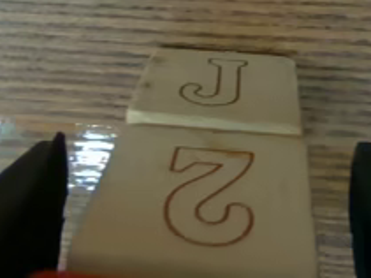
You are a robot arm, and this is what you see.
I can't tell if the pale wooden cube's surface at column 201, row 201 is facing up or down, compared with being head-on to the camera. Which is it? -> Up
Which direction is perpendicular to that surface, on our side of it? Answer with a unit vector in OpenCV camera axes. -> [0.01, -0.83, -0.56]
